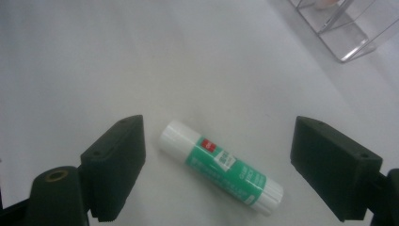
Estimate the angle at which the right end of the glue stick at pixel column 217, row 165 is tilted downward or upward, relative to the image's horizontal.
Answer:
downward by 34 degrees
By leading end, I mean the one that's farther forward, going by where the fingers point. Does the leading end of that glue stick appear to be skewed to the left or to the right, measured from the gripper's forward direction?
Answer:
to the left
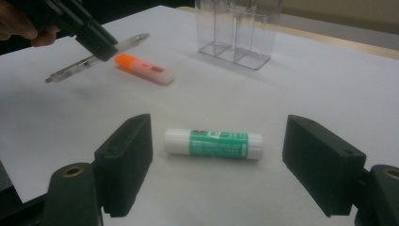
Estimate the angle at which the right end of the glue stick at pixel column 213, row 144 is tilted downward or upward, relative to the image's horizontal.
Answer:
downward by 6 degrees
